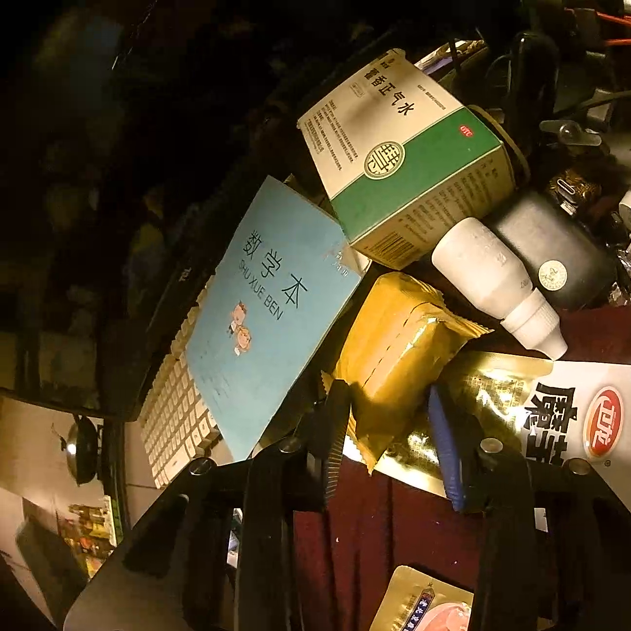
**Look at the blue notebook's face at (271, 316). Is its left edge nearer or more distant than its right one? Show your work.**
Normal (right, down, forward): x=-0.66, y=-0.09, z=-0.75
Result: more distant

